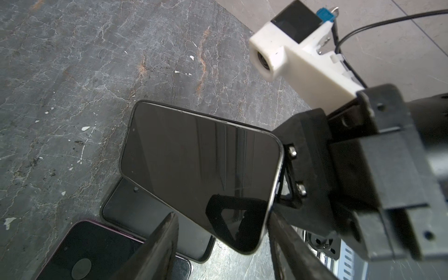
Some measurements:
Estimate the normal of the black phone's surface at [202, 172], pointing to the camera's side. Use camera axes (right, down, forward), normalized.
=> (-0.40, -0.08, -0.91)
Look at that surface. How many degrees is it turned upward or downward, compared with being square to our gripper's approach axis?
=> 34 deg up.
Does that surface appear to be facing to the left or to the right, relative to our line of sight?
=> Left.
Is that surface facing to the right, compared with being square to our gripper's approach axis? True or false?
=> False.
